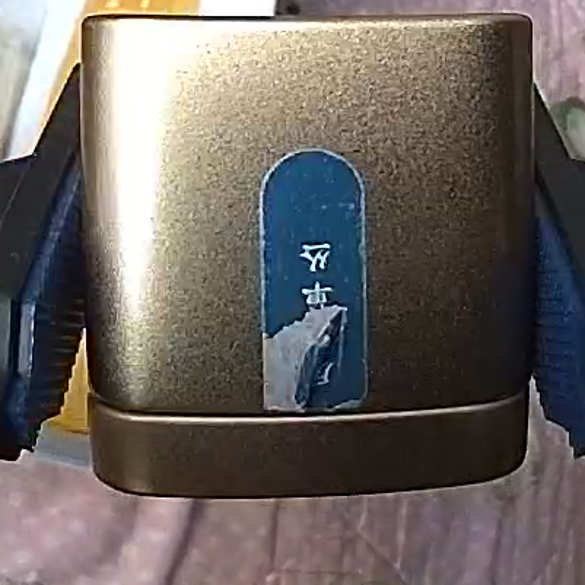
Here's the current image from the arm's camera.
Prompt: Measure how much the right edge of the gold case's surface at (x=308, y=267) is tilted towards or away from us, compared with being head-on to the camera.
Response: away by 2 degrees

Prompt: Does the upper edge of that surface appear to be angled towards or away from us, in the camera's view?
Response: towards

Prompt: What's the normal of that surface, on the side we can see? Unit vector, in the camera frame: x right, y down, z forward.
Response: [0.01, 0.28, -0.96]

